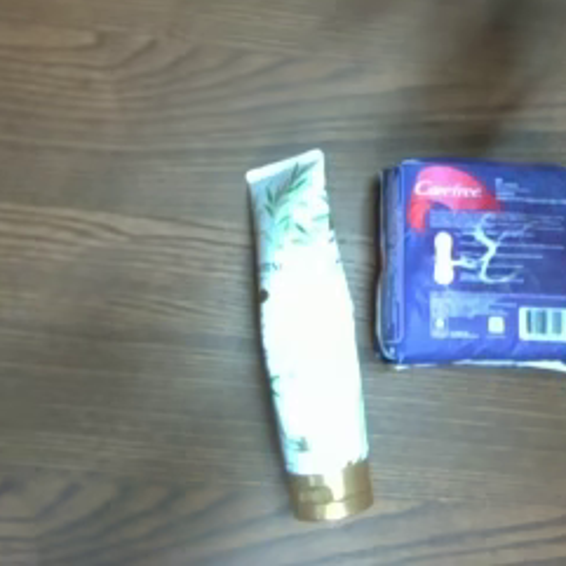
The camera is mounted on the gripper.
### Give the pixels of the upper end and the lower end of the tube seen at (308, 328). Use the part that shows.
(283, 155) and (337, 519)

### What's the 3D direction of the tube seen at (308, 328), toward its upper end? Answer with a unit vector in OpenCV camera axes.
[-0.15, -0.99, 0.00]

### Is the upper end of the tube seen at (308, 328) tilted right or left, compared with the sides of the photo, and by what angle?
Left by 8 degrees

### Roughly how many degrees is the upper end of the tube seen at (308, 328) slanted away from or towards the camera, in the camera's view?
Towards the camera by 4 degrees

